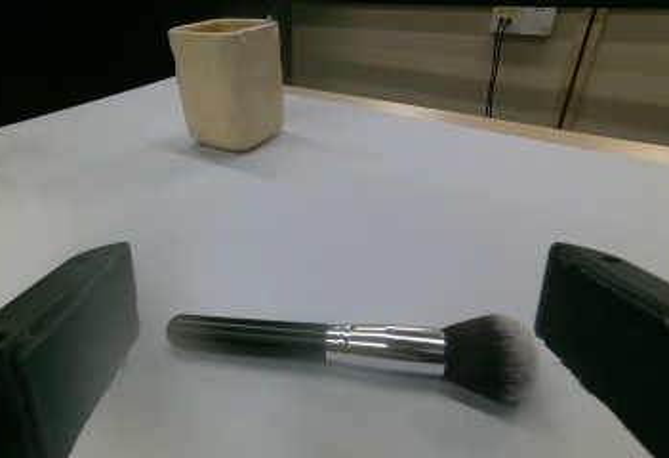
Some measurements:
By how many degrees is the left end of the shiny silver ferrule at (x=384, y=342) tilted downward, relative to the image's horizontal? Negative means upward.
-5
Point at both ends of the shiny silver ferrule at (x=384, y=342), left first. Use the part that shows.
(x=326, y=337) and (x=445, y=347)
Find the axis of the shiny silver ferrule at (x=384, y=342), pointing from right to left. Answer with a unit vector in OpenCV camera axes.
(-0.99, -0.03, 0.12)
